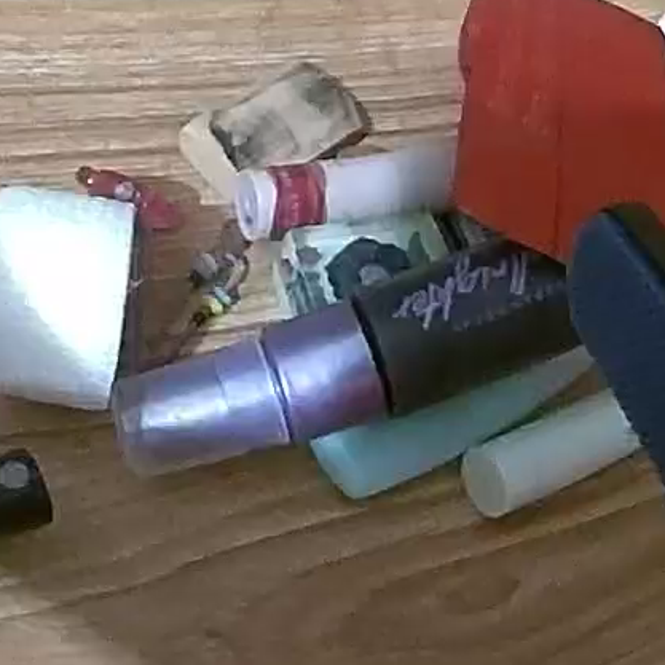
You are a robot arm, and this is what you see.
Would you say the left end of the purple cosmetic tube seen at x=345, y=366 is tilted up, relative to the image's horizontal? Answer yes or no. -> No
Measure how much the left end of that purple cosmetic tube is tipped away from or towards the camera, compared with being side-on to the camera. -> Towards the camera by 3°
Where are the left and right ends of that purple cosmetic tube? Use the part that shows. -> x=116, y=436 and x=568, y=279
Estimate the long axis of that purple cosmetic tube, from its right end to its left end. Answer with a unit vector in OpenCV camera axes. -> (-0.94, 0.32, -0.06)
